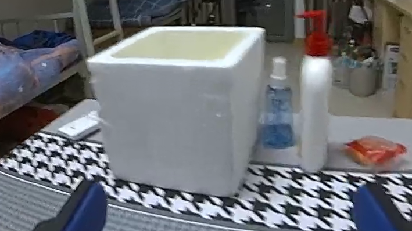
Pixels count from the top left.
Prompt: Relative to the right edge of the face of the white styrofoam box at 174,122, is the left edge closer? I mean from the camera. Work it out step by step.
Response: Normal (right, down, forward): [-0.32, 0.43, -0.84]
Result: Nope.

